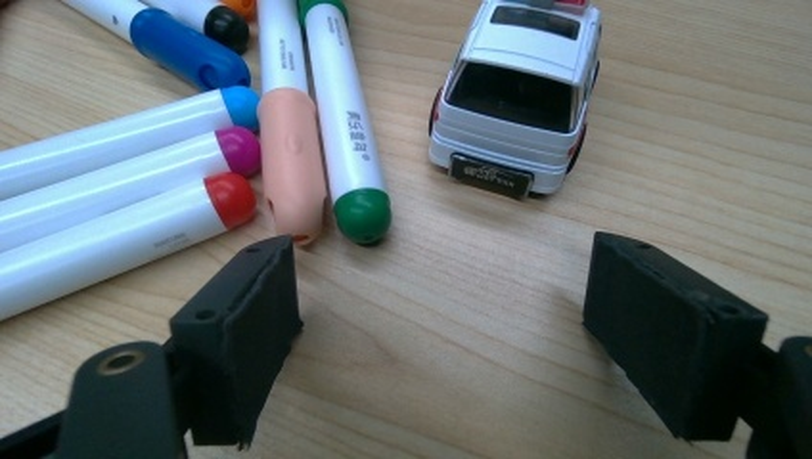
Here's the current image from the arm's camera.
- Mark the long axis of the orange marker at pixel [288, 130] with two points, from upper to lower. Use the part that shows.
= [277, 0] and [299, 244]
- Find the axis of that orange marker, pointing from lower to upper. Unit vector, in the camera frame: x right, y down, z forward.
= (-0.20, -0.87, 0.46)
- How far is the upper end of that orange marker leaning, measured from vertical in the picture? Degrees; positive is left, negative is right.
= 5
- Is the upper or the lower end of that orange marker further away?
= upper
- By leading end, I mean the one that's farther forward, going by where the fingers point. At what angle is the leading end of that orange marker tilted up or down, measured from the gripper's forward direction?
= 44° up
